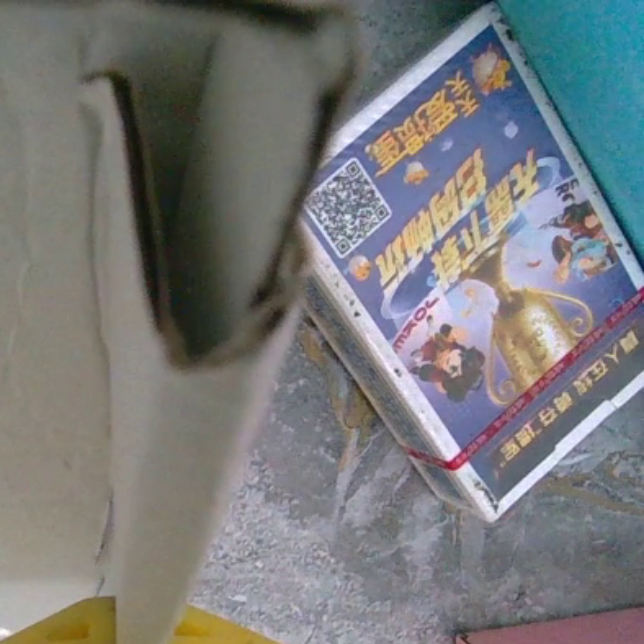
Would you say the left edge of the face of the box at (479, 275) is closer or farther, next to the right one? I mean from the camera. Closer.
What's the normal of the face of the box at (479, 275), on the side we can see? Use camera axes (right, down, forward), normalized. [0.47, 0.06, -0.88]
